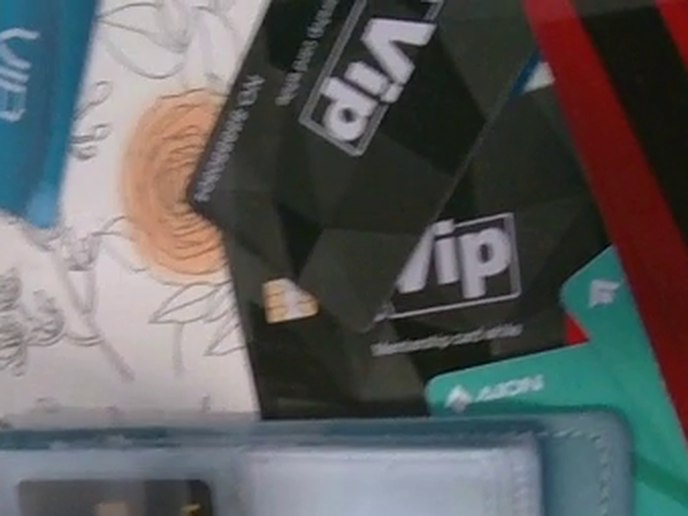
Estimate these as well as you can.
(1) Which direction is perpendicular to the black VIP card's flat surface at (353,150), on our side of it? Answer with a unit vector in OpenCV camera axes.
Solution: (-0.47, -0.07, -0.88)
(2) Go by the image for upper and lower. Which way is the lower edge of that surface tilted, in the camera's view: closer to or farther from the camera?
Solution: Closer.
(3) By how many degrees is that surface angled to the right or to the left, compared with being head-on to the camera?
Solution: 28° left.
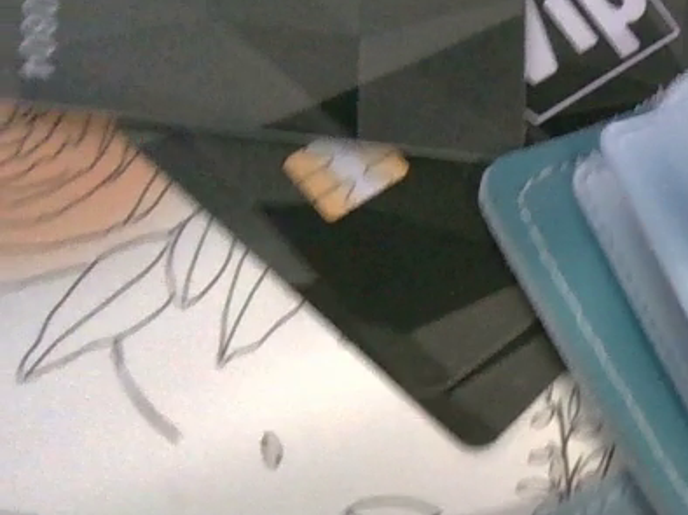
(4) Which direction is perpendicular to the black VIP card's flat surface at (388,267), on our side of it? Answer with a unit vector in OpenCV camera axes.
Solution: (-0.12, -0.22, -0.97)
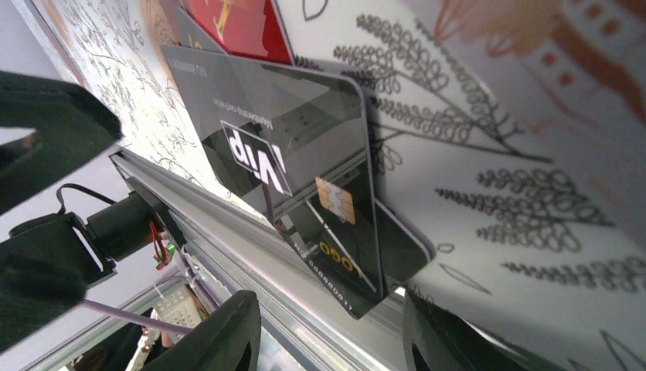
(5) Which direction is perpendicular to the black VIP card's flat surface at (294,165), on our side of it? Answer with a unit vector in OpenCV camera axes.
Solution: (-0.73, 0.48, -0.49)
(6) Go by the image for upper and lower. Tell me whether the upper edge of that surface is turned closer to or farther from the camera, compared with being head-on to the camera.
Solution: Closer.
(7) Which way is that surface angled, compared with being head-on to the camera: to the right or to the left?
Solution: Left.
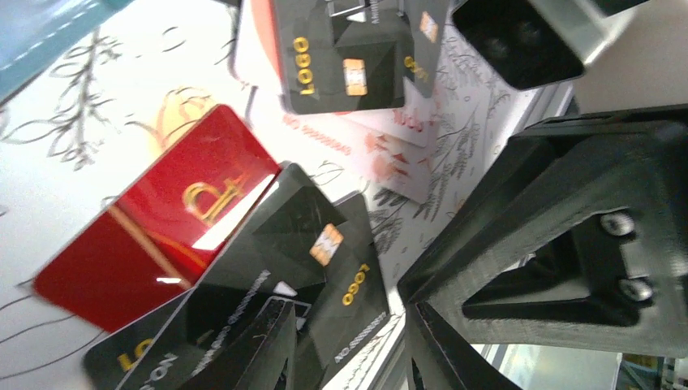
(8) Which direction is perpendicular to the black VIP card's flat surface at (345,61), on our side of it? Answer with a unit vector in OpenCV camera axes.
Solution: (0.68, 0.06, -0.73)
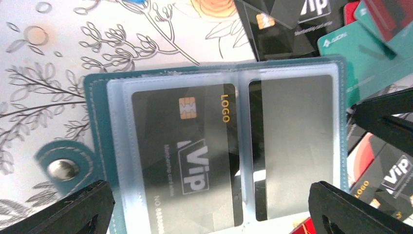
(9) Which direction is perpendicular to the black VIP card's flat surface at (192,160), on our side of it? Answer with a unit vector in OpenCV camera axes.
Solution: (0.21, 0.15, -0.97)
